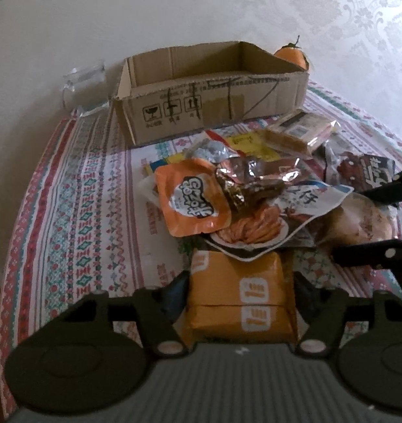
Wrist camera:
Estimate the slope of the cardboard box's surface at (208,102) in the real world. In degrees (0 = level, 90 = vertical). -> 88°
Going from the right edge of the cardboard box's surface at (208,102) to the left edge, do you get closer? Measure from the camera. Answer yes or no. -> Yes
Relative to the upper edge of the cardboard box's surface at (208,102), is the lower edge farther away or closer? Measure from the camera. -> Farther away
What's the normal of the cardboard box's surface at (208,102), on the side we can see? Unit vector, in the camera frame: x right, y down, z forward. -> (0.28, 0.72, -0.63)
